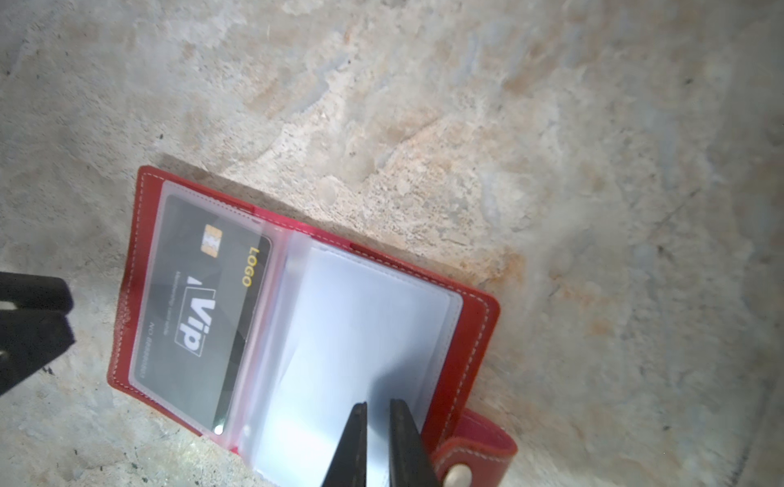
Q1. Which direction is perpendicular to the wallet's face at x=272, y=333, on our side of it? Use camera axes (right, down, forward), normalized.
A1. [-0.18, 0.01, -0.98]

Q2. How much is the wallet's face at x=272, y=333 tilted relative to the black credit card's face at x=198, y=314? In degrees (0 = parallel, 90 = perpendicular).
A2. 1 deg

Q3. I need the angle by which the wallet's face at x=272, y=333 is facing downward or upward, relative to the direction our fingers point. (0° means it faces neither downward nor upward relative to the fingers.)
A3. up by 23 deg

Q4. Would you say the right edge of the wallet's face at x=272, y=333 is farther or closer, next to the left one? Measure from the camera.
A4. closer

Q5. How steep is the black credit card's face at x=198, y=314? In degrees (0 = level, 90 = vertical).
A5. 0 deg

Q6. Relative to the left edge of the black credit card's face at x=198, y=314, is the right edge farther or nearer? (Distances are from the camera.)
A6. nearer

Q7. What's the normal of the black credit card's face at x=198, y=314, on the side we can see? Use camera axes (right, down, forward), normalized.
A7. [-0.19, 0.01, -0.98]

